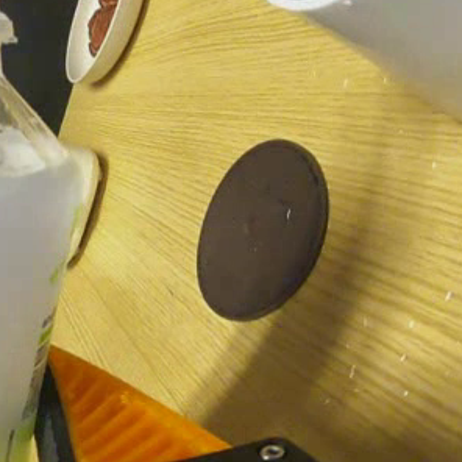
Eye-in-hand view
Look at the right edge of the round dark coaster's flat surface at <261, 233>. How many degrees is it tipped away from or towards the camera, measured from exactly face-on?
48° towards the camera
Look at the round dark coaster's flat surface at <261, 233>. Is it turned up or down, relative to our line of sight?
Up
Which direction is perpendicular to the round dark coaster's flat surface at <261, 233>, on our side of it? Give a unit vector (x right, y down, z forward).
(-0.76, -0.23, -0.61)
